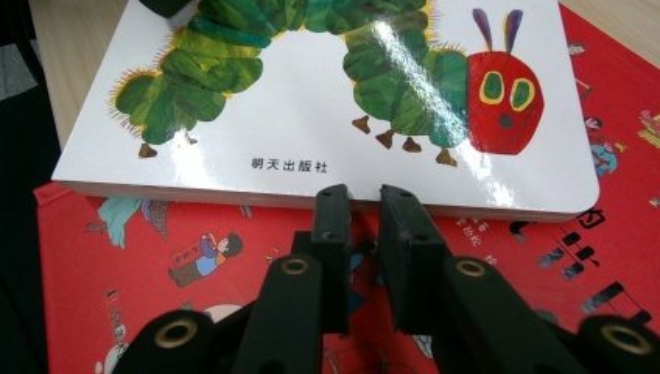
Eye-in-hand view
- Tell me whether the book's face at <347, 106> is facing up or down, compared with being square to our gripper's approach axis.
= Up
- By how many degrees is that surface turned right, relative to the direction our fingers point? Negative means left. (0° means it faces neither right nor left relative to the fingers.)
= -4
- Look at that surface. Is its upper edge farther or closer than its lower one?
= Farther
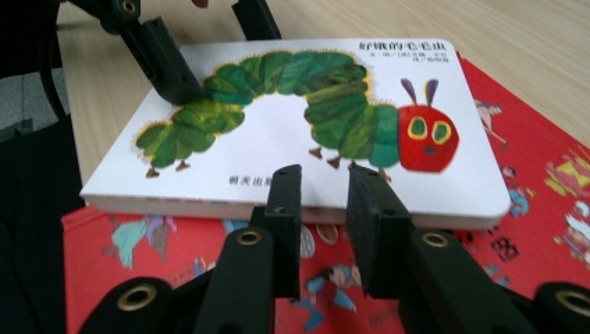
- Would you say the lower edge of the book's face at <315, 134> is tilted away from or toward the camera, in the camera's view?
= Toward
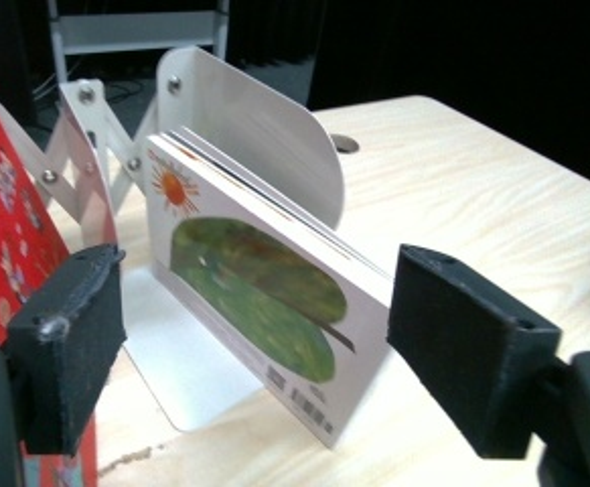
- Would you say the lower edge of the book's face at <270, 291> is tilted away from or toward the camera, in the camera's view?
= Away
